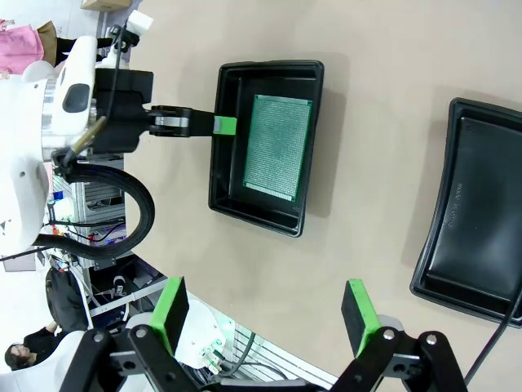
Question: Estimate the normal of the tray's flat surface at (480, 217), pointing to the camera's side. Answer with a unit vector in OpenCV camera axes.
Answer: (-0.59, 0.15, -0.79)

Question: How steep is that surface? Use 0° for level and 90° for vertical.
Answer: 1°

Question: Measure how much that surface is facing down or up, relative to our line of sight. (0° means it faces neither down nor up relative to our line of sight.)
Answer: down by 12°

